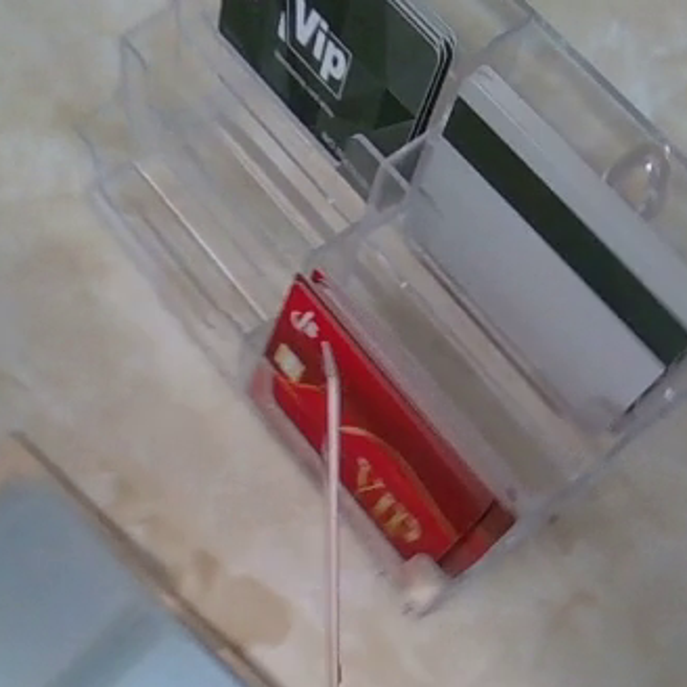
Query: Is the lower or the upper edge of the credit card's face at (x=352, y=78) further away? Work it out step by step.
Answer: Normal (right, down, forward): (-0.73, 0.37, -0.57)
Result: the lower edge
